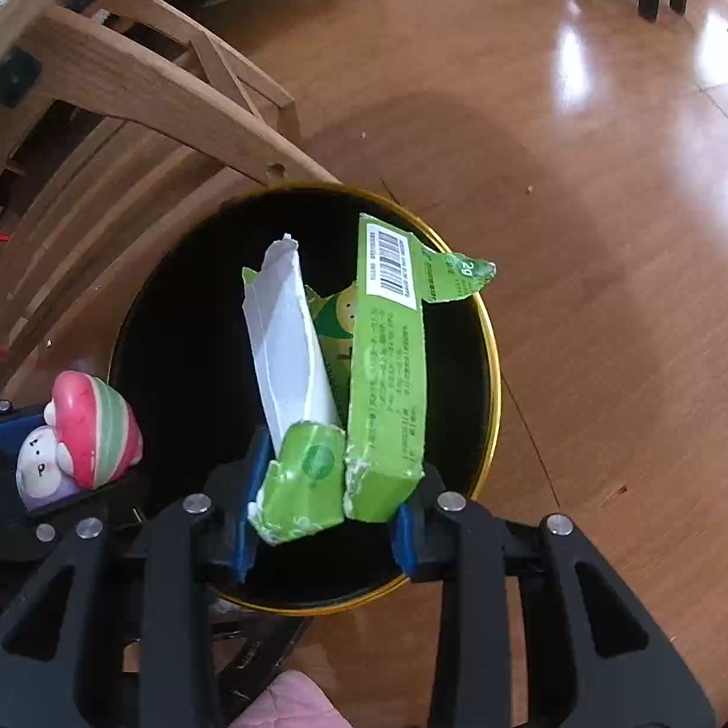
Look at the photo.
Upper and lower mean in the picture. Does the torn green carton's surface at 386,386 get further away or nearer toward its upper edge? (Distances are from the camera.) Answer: further away
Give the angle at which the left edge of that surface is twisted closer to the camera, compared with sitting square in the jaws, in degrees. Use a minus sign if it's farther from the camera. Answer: 16
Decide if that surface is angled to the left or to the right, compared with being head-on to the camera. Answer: right
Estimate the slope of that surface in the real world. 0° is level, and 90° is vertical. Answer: 42 deg
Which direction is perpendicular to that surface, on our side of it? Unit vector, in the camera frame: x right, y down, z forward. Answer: (0.37, -0.48, -0.80)
